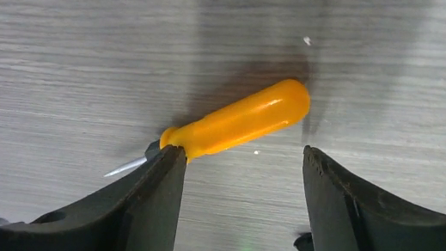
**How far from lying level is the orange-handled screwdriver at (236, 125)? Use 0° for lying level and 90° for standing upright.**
3°

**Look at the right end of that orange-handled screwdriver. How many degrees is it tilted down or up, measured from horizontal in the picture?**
21° up

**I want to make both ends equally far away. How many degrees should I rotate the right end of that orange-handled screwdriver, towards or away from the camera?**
turn it 35° away from the camera

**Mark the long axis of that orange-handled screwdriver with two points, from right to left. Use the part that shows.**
(309, 97) and (162, 153)

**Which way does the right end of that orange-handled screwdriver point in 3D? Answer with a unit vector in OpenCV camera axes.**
x=0.76, y=-0.30, z=-0.58

